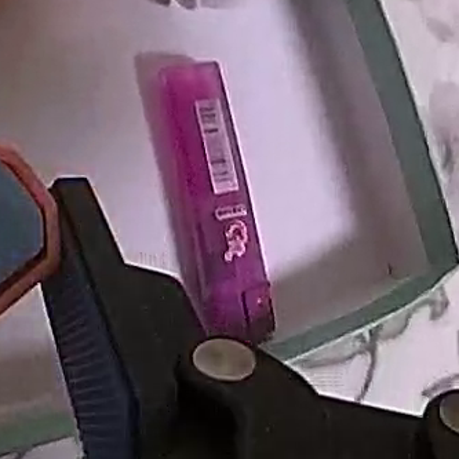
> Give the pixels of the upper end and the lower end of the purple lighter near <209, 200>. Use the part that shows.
<175, 51> and <237, 350>
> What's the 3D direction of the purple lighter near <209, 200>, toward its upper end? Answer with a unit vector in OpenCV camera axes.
[-0.22, -0.97, 0.06]
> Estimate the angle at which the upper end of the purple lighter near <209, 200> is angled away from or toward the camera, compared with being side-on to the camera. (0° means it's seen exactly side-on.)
6° away.
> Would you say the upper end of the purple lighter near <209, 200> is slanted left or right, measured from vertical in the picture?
Left.
